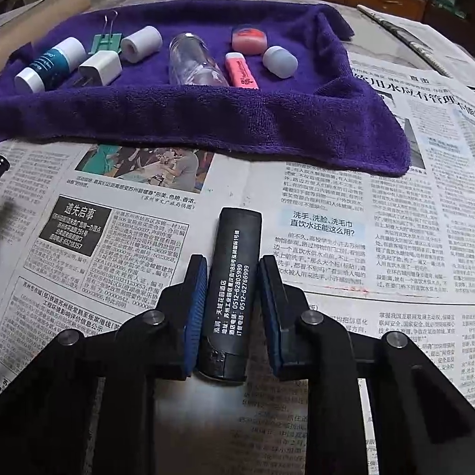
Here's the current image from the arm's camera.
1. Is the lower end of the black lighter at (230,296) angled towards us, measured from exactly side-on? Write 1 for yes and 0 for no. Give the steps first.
Ends: lower (219,384); upper (240,208)
Axis, upper to lower (right, down, forward): [-0.10, 0.89, -0.44]
Result: 1
